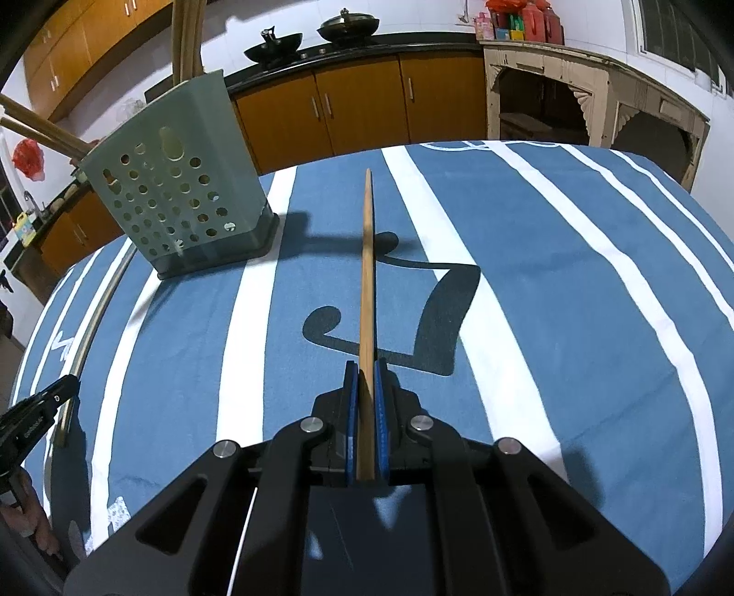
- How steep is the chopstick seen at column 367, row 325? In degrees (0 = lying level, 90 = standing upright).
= 0 degrees
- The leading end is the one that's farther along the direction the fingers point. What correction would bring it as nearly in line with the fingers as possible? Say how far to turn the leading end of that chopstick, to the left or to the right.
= turn it to the left by 1 degree
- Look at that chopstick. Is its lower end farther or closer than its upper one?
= closer
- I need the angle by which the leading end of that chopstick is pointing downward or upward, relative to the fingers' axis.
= upward by 35 degrees
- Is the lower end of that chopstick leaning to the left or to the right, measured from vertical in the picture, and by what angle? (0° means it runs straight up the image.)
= 0 degrees
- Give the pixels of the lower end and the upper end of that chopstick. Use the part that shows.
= column 366, row 480 and column 368, row 168
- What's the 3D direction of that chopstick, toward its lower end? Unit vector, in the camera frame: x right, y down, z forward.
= x=-0.01, y=0.76, z=-0.65
